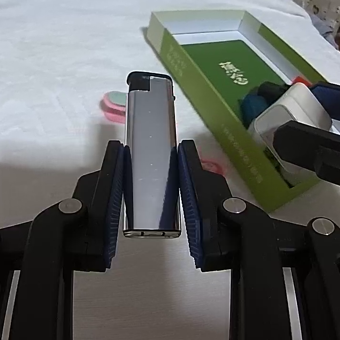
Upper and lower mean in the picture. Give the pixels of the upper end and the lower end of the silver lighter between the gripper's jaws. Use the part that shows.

(150, 71) and (152, 238)

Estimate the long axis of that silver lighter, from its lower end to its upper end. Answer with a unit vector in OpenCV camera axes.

[-0.05, -0.91, 0.41]

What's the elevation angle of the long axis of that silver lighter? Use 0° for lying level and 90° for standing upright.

8 degrees.

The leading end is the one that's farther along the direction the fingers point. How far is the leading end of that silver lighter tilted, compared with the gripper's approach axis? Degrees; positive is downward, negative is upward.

-31

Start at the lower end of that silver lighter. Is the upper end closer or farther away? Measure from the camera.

Farther away.

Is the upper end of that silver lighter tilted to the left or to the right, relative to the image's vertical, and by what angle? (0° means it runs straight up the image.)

1 degree left.

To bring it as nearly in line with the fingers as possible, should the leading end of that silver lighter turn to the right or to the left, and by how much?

0 degrees.

